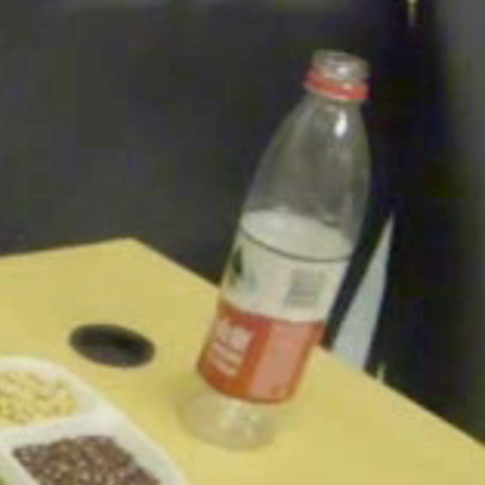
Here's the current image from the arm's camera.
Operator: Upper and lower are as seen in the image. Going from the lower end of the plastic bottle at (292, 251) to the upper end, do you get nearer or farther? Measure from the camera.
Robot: Nearer.
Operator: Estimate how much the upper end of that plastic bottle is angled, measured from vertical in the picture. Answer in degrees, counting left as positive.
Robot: -17
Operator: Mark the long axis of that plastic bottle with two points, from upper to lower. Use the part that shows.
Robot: (341, 52) and (217, 444)
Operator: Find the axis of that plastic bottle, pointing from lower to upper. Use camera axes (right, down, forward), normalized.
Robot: x=0.27, y=-0.94, z=-0.21
